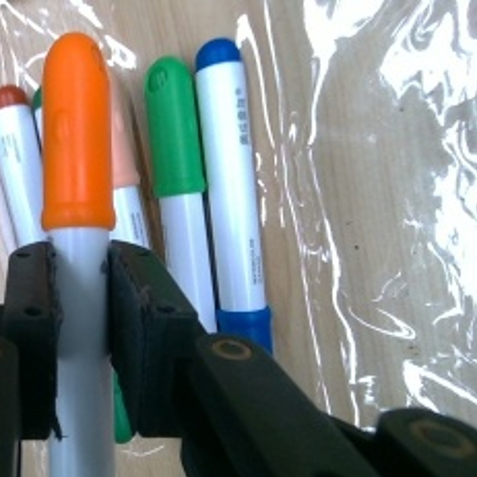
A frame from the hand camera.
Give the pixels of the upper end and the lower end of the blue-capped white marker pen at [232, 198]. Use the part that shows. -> [217, 39] and [247, 352]
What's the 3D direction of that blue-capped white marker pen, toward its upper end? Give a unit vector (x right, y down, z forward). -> [-0.09, -1.00, -0.04]
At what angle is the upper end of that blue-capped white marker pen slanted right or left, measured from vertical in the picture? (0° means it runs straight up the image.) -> 6 degrees left.
